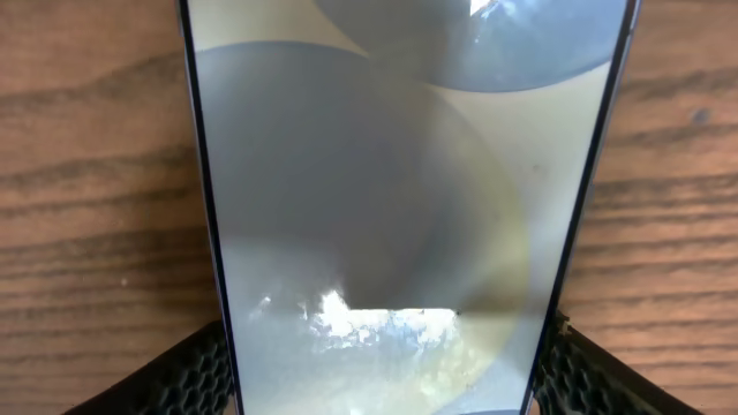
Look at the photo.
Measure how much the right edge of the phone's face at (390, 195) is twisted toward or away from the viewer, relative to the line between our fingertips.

0°

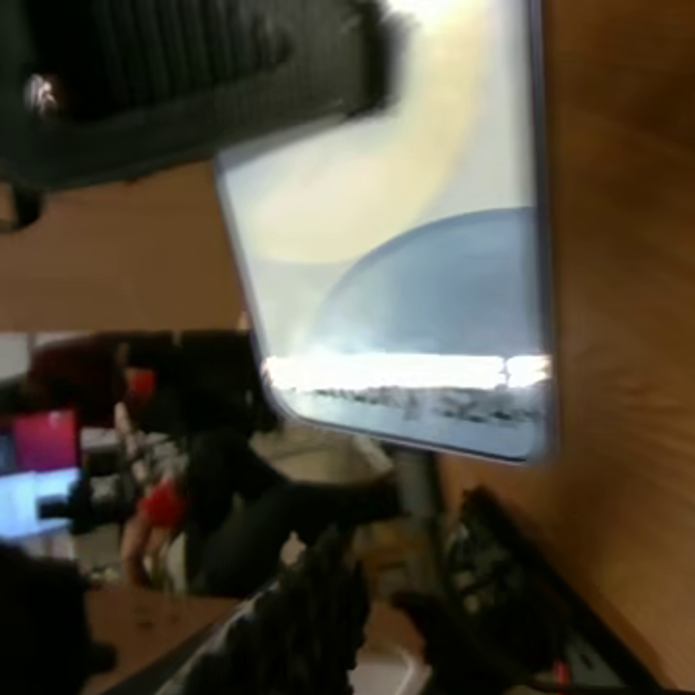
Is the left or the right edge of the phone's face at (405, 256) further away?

the left edge

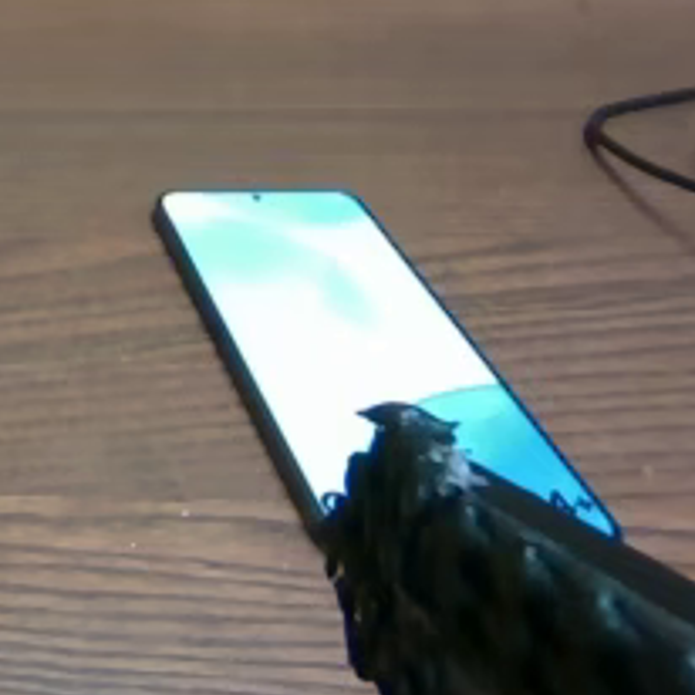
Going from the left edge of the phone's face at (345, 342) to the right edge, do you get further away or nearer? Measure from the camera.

further away

